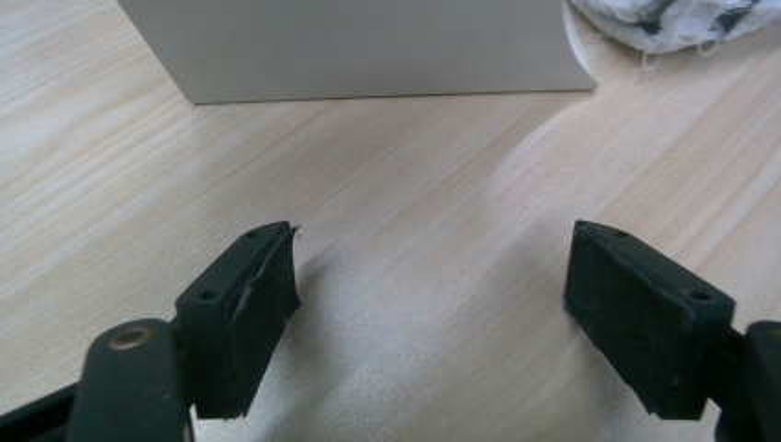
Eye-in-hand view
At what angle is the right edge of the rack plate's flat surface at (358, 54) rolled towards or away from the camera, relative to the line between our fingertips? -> away by 1°
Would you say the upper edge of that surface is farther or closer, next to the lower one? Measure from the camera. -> closer
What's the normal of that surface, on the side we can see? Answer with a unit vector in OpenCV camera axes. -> (0.02, 0.92, -0.39)
